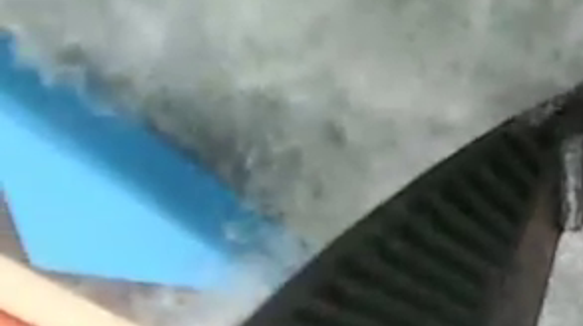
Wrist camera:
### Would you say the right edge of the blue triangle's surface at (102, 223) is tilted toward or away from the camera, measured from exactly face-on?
Toward the camera.

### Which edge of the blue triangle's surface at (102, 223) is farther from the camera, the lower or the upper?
The lower edge.

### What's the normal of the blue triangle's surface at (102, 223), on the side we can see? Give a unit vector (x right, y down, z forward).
[-0.29, 0.71, -0.64]

